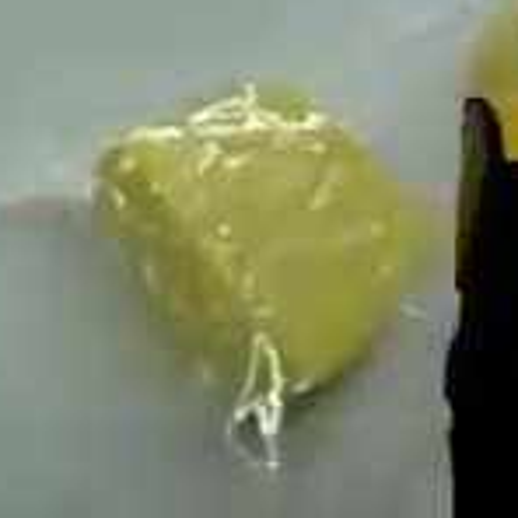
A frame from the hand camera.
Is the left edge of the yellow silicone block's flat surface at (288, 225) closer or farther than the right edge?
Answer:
Closer.
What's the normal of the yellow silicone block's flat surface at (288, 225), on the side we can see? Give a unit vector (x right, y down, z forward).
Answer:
[0.48, -0.42, -0.77]
